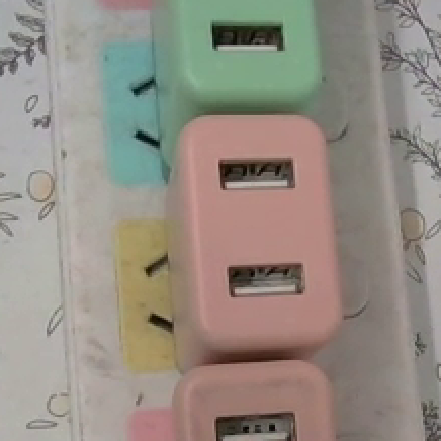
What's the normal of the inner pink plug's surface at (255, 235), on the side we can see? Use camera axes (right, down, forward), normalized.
x=0.09, y=-0.30, z=-0.95
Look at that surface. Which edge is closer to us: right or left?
The left edge
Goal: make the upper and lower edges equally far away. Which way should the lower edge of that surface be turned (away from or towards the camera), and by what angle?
Turn it away from the camera by 17 degrees
